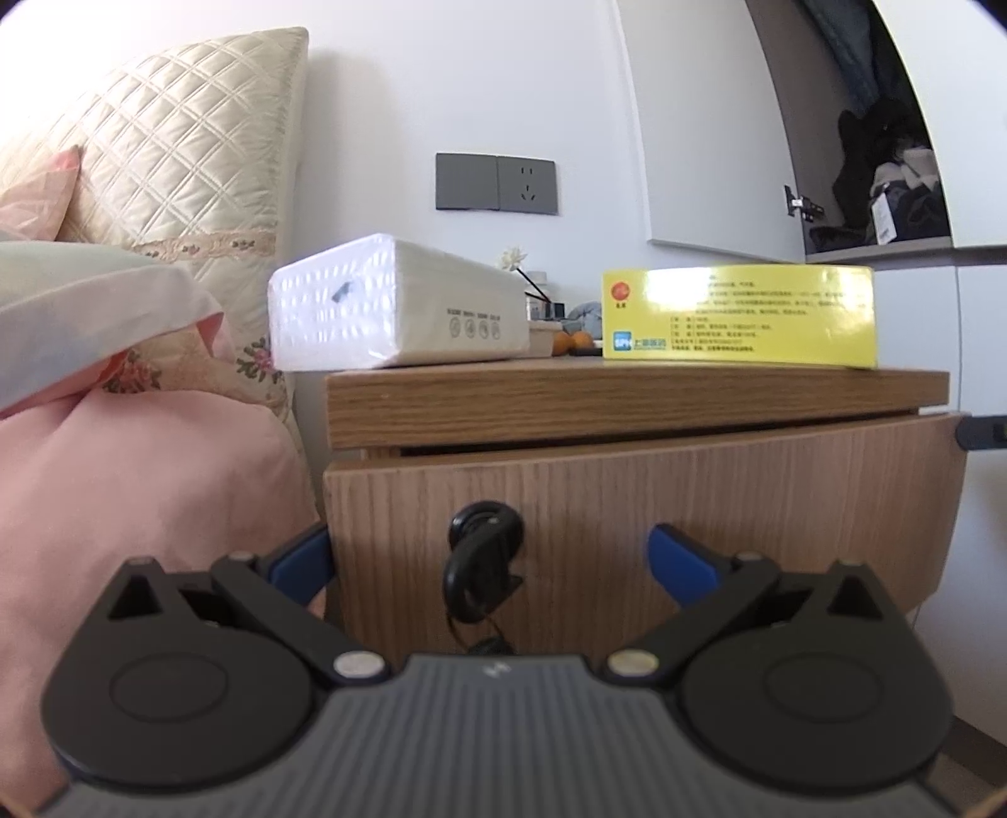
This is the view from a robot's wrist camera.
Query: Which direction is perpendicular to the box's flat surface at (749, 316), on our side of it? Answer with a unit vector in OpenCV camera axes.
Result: x=-0.57, y=0.10, z=-0.81
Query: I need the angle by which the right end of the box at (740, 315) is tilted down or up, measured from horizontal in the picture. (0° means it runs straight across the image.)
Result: 0°
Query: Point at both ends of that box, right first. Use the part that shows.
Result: (876, 319) and (602, 317)
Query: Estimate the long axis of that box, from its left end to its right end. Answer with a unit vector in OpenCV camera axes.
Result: x=0.82, y=0.05, z=-0.57
